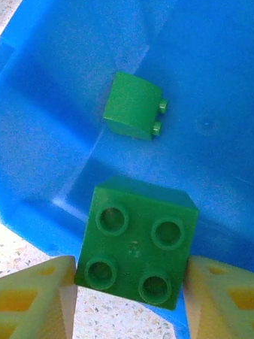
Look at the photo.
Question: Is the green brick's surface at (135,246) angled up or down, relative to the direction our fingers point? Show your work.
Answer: Normal (right, down, forward): (-0.08, 0.11, -0.99)
Fingers: (0.00, -0.47, 0.88)
Result: up

